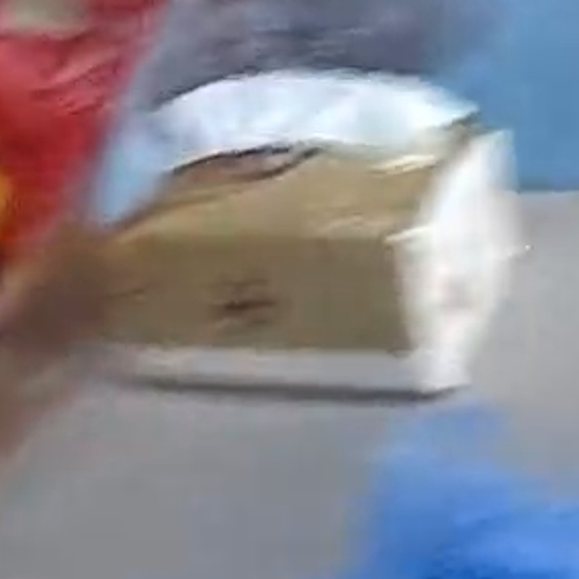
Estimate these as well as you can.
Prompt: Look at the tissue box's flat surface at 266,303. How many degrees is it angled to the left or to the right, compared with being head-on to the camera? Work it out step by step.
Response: Normal (right, down, forward): x=-0.44, y=0.36, z=-0.82
Result: to the left by 29°

